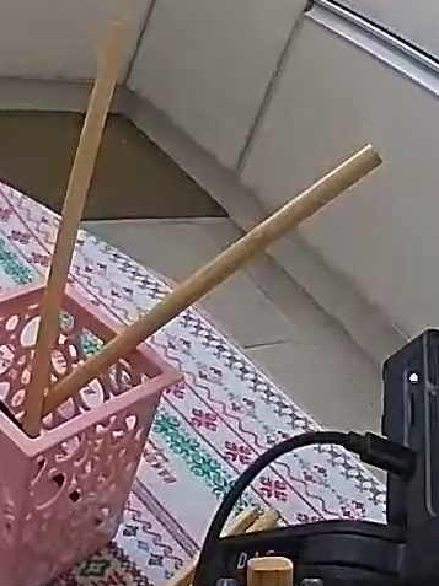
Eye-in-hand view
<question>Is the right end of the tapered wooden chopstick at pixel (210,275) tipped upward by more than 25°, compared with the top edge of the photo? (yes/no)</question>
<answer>Yes</answer>
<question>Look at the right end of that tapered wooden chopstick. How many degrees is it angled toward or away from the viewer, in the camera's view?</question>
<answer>Toward by 12°</answer>
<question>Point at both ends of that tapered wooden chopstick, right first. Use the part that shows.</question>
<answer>(377,153) and (47,404)</answer>
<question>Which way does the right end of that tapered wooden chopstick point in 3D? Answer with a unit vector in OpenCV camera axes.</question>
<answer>(0.78, -0.59, -0.20)</answer>
